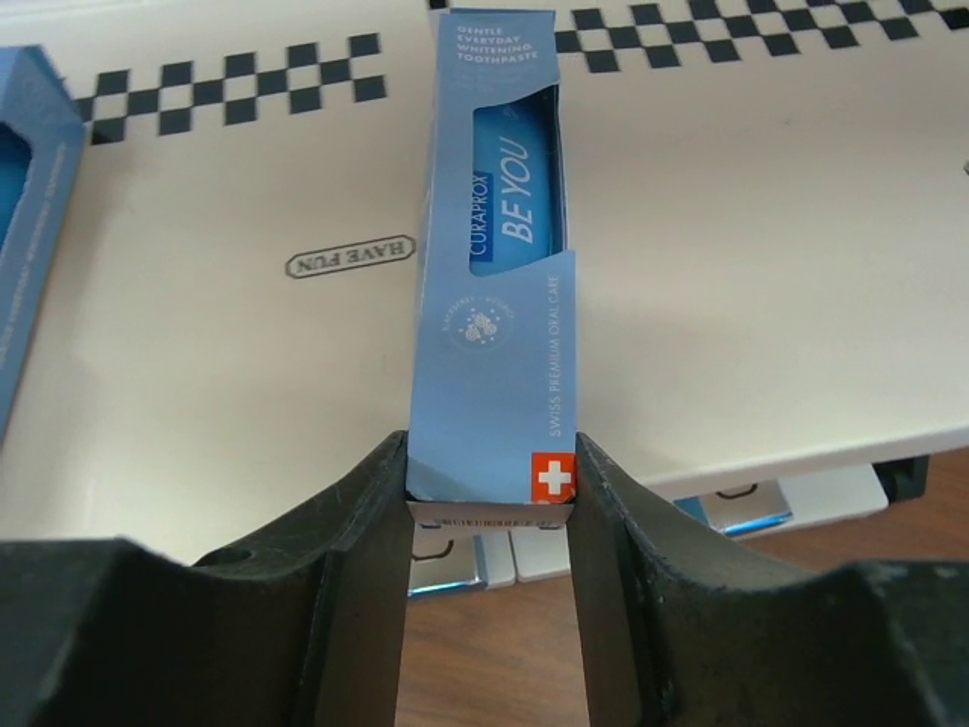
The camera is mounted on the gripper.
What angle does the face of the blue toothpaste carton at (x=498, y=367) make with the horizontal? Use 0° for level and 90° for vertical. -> 4 deg.
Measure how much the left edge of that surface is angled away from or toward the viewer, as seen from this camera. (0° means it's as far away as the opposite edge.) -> 2 deg toward.
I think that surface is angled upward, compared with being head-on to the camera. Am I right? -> Yes.
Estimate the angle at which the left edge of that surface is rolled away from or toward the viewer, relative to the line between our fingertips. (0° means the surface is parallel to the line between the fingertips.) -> 2 deg toward.
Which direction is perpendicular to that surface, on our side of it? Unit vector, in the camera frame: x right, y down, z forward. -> [0.02, -0.39, -0.92]
